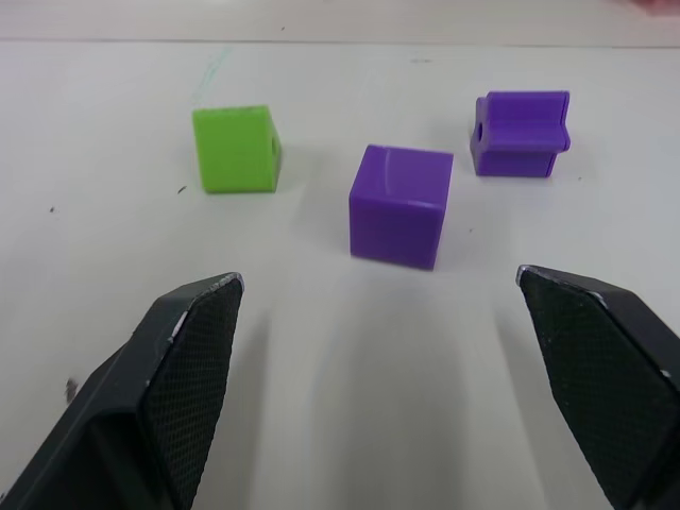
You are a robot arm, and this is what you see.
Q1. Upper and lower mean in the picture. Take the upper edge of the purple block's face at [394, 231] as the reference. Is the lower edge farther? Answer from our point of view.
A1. Yes

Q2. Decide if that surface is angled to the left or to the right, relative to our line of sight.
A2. Left

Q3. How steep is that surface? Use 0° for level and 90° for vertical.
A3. 89°

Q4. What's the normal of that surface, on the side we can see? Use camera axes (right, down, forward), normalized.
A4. (-0.23, 0.72, -0.65)

